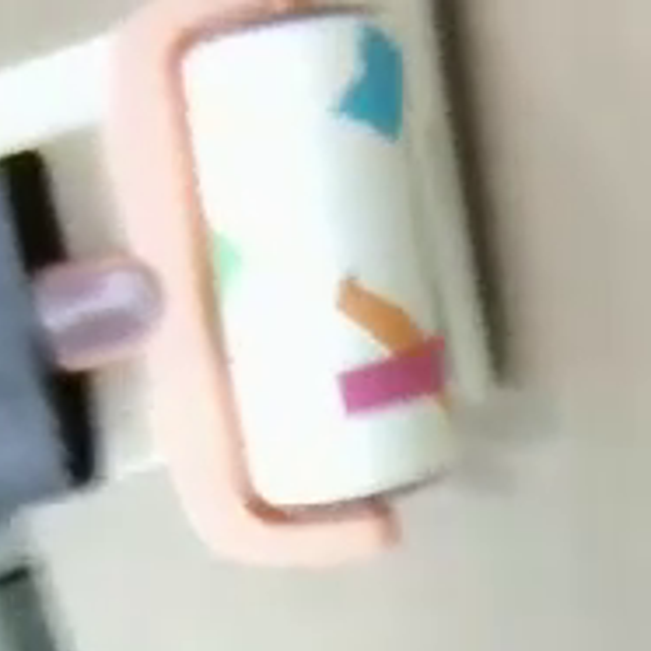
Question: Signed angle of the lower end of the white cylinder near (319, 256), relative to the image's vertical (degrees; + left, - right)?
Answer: -9

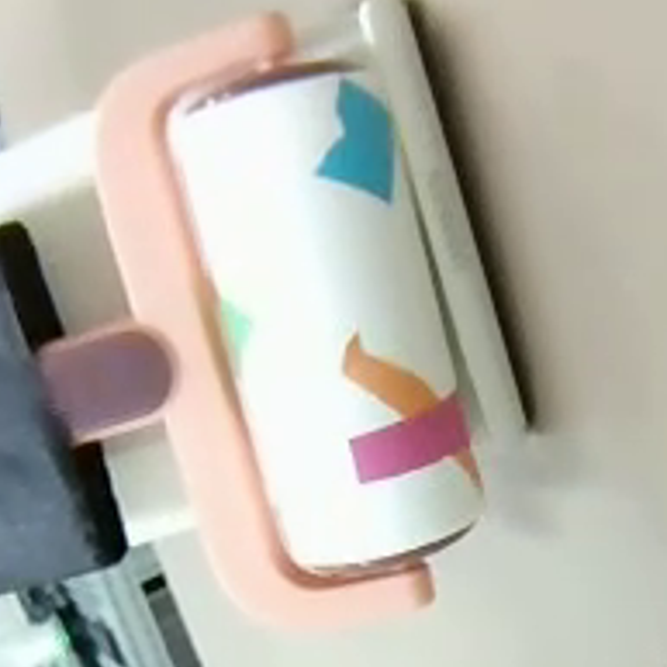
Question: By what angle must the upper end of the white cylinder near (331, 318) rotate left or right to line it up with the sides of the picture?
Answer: turn it right by 13 degrees

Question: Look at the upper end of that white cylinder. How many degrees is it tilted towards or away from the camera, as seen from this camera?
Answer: towards by 1 degree

